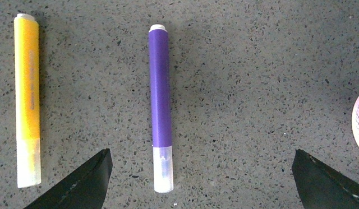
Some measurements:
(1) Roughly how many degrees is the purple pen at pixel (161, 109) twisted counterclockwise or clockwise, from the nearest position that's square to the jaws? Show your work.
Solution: Ends: upper (157, 24); lower (165, 192)
Axis, lower to upper (right, down, forward): [-0.05, -0.99, 0.11]
Fingers: [0.00, -0.47, 0.88]
Result: 5 degrees CCW
